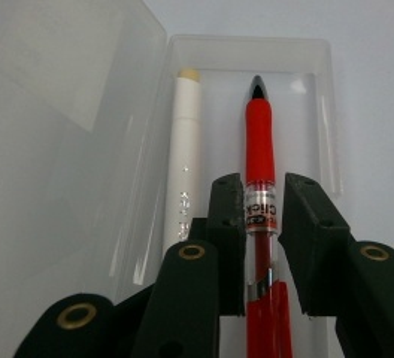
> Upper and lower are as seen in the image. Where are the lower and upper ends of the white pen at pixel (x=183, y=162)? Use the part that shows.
(x=177, y=254) and (x=189, y=68)
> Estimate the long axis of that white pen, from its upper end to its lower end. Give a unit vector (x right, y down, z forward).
(-0.04, 0.91, -0.41)
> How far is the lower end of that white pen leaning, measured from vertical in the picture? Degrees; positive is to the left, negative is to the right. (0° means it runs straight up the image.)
4
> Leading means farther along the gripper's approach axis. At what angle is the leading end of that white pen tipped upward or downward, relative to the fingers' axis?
48° up
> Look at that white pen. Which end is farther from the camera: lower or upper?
Upper
